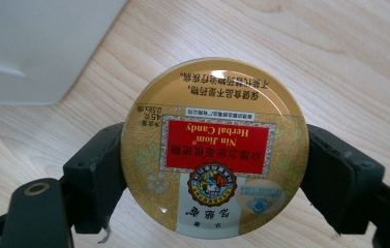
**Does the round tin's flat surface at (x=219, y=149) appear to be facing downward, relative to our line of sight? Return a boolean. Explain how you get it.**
Normal (right, down, forward): x=0.01, y=0.17, z=-0.99
Result: true

